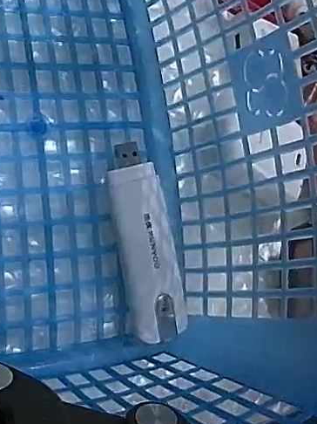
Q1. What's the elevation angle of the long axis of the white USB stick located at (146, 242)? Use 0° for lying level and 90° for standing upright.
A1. 1°

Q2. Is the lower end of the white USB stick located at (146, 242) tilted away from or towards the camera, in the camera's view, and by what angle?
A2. Away from the camera by 4°

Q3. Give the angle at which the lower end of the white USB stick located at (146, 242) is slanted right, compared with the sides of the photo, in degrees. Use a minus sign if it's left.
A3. 10

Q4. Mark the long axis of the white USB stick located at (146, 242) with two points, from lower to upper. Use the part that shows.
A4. (161, 342) and (125, 143)

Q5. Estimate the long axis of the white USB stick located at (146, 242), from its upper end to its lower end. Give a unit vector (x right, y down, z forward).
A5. [0.22, 0.98, 0.02]

